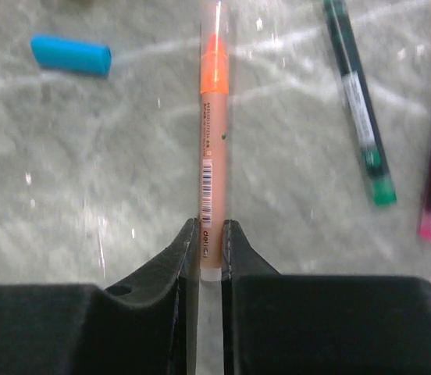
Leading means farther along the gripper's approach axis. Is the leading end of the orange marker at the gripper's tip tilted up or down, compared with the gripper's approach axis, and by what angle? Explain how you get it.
Ends: upper (x=215, y=0); lower (x=211, y=280)
Axis, lower to upper (right, down, forward): [0.02, -1.00, -0.04]
Fingers: [0.03, -0.77, 0.64]
Result: 42° up

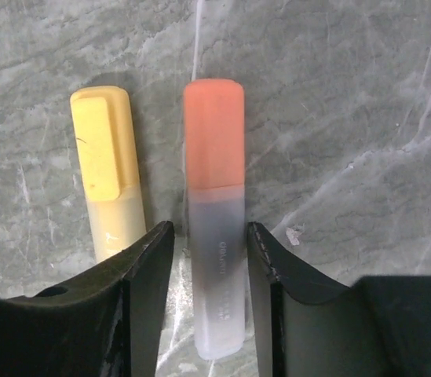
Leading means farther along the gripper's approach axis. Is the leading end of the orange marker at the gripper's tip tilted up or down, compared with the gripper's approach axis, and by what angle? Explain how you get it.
Ends: upper (x=212, y=79); lower (x=219, y=359)
Axis, lower to upper (right, down, forward): [-0.03, -0.97, -0.23]
Fingers: [0.02, -0.77, 0.64]
Result: 54° up

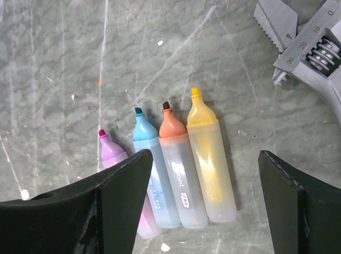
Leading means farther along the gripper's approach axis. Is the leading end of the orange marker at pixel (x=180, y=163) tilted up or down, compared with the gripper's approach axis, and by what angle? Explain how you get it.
Ends: upper (x=166, y=101); lower (x=196, y=229)
Axis, lower to upper (right, down, forward): [-0.22, -0.97, -0.14]
Fingers: [0.13, -0.77, 0.63]
Result: 51° up

